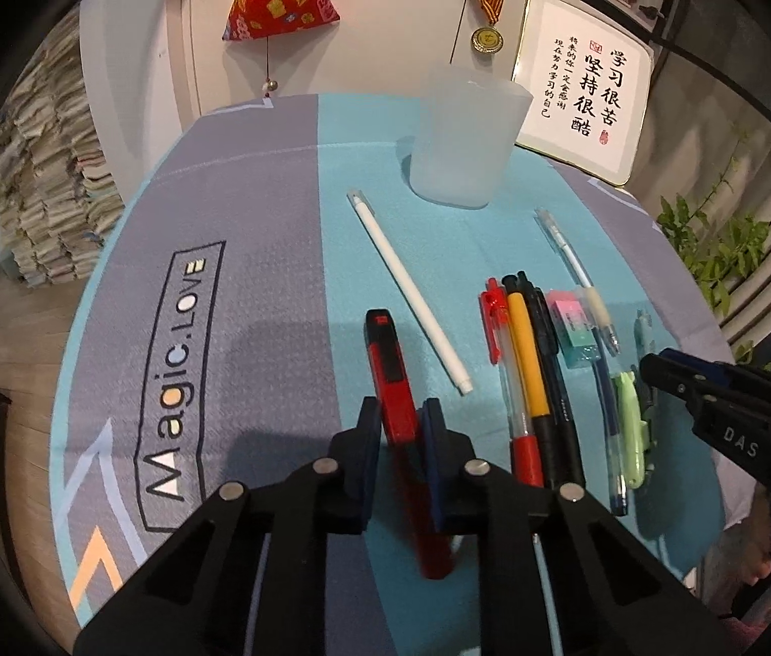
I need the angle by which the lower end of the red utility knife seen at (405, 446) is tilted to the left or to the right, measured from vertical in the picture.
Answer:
13° right
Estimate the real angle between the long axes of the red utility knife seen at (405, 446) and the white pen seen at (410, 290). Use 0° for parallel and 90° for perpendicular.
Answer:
13°
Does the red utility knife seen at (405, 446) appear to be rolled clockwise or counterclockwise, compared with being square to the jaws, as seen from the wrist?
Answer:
CCW
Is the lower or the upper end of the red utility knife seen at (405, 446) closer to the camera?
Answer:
Lower
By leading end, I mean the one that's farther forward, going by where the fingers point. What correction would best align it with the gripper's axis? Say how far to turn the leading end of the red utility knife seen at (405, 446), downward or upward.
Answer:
Turn it 46° down
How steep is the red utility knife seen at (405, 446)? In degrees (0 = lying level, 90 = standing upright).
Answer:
0°
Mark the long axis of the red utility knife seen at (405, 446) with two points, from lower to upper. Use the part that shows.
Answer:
(437, 579) and (376, 308)
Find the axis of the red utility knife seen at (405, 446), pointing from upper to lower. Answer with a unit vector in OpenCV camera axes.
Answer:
[0.18, 0.86, -0.48]
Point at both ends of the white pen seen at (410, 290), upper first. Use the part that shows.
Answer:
(349, 190) and (468, 393)
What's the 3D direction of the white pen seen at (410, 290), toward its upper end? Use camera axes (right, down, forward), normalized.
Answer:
[-0.40, -0.80, 0.44]
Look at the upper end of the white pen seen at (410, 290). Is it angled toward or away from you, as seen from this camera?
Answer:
Away
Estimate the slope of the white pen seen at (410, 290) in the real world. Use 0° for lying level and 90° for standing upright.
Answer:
0°
